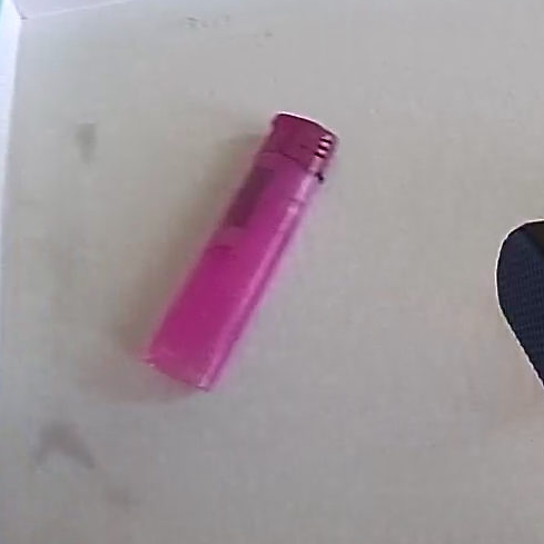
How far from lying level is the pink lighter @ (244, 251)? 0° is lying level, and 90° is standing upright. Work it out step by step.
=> Ends: lower (174, 379); upper (310, 120)
Axis, upper to lower (right, down, forward): (-0.42, 0.87, -0.25)
Up: (-0.07, -0.36, -0.93)
Result: 3°
